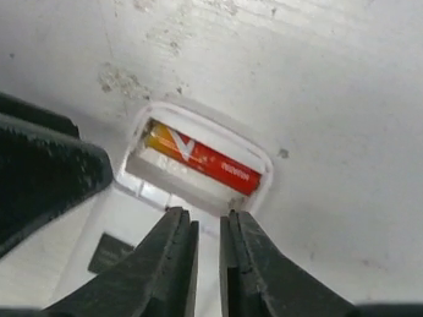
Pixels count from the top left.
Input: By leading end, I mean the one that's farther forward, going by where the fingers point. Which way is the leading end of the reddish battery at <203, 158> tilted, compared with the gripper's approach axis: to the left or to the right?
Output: left
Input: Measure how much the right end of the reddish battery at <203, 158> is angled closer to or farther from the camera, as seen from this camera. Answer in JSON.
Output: {"direction": "farther", "degrees": 1}
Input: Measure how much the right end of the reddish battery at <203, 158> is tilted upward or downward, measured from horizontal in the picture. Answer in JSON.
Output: {"direction": "down", "degrees": 27}
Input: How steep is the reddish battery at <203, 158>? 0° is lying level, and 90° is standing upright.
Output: 2°
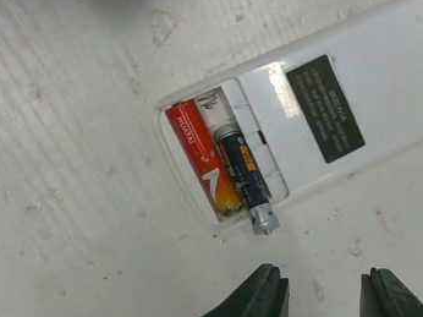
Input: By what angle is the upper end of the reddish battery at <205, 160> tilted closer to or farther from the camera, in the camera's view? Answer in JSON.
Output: {"direction": "closer", "degrees": 7}
